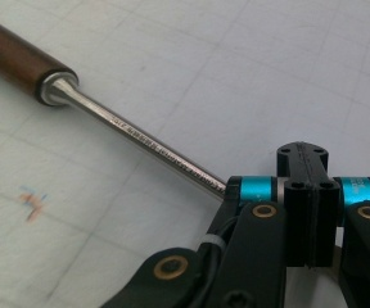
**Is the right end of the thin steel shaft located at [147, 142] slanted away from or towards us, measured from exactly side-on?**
towards us

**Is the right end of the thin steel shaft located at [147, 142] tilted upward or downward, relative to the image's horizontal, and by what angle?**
downward by 32 degrees

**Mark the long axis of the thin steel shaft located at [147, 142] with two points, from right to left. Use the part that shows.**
[226, 191] and [46, 79]

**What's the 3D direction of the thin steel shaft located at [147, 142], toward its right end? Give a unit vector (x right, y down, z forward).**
x=0.79, y=0.51, z=-0.34

